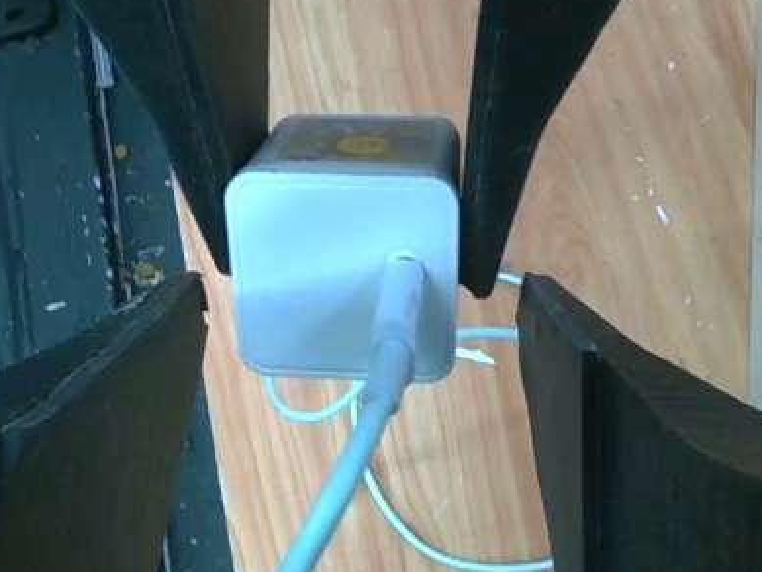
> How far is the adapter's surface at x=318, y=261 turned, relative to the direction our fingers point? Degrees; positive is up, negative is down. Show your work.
Normal (right, down, forward): x=-0.06, y=0.43, z=-0.90
Fingers: x=0.01, y=-0.83, z=0.55
Result: 31
